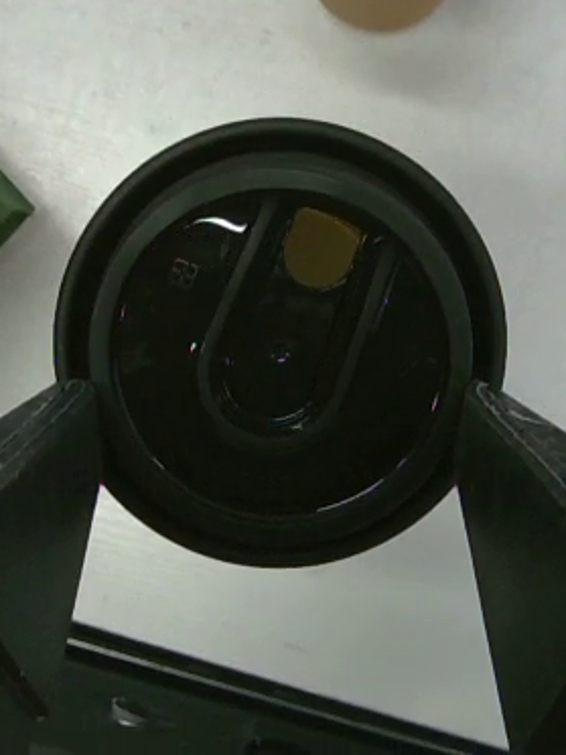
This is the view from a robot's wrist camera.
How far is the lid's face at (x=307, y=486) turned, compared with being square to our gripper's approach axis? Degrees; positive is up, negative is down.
45
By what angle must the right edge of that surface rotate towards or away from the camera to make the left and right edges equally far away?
turn it towards the camera by 5 degrees
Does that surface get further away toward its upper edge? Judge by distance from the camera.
no
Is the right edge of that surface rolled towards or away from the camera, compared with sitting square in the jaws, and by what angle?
away by 3 degrees
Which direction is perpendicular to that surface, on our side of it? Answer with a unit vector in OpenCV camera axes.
x=0.05, y=0.22, z=-0.97
